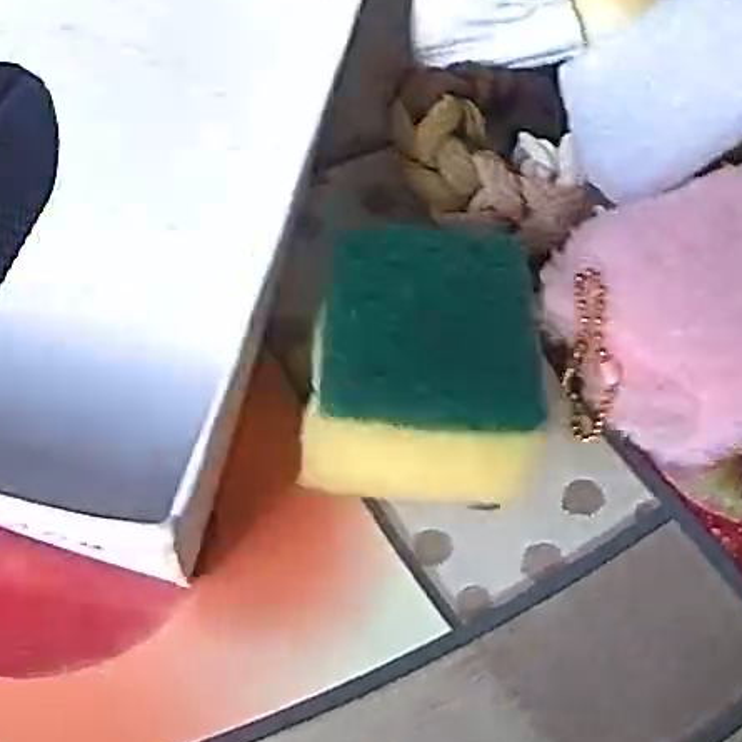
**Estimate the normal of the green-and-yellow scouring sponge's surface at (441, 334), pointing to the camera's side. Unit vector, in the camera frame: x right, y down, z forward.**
[0.05, -0.64, -0.77]

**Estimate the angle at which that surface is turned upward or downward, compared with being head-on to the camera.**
42° up

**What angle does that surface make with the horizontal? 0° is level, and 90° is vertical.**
15°

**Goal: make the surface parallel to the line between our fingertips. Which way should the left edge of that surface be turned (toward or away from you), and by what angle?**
turn it 5° away from me

